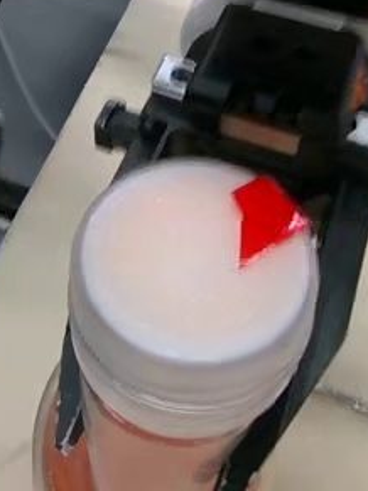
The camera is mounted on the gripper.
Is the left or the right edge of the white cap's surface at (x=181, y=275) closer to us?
left
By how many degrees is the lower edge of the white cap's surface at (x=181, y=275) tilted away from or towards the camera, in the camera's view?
27° towards
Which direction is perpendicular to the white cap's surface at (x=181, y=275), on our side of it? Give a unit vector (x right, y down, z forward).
x=0.13, y=-0.49, z=-0.86
